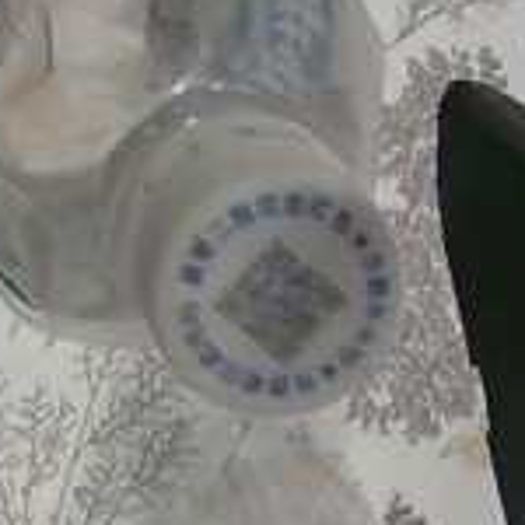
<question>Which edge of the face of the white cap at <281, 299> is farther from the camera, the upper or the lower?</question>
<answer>lower</answer>
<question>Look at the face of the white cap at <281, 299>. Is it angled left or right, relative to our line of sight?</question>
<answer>right</answer>
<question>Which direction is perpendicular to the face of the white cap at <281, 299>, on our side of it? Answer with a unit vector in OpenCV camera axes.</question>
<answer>(0.20, 0.35, -0.92)</answer>
